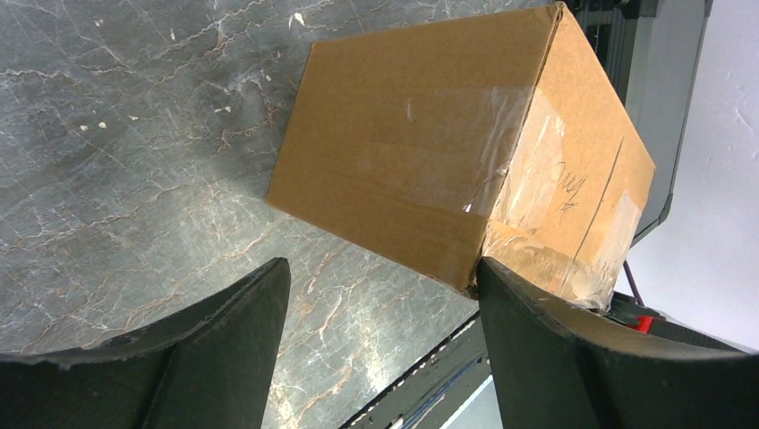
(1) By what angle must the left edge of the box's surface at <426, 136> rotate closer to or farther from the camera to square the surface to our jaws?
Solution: turn it 44 degrees closer to the camera
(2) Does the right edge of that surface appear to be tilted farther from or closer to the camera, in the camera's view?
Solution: closer
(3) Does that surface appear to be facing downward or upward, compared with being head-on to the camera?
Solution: up
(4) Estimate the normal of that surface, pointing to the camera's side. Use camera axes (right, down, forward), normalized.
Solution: x=-0.70, y=-0.15, z=-0.70
